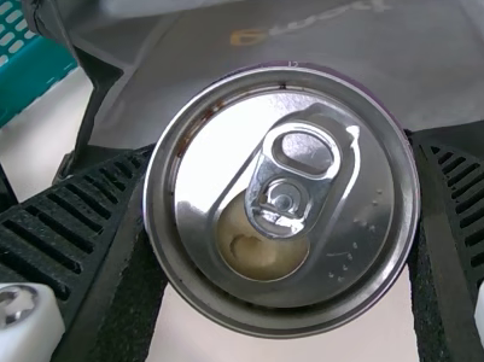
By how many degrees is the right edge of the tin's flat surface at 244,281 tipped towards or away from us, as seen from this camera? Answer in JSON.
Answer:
{"direction": "towards", "degrees": 9}
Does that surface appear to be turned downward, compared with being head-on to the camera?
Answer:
yes
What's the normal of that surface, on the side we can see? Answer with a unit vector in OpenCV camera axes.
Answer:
[-0.16, 0.08, -0.98]
